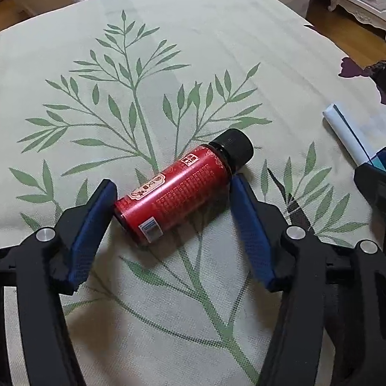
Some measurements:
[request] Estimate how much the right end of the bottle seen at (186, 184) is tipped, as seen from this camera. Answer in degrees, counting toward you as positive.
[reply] -20
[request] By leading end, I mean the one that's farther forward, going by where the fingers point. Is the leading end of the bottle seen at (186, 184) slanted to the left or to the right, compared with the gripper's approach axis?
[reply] To the right
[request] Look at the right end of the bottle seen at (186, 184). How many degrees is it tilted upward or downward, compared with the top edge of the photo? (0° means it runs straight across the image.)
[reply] 36° upward
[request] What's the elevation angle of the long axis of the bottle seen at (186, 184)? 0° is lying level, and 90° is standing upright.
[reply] 2°
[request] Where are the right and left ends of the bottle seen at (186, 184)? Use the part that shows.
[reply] (247, 137) and (123, 228)
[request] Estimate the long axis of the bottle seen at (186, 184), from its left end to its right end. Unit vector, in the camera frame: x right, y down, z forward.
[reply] x=0.75, y=-0.58, z=0.31
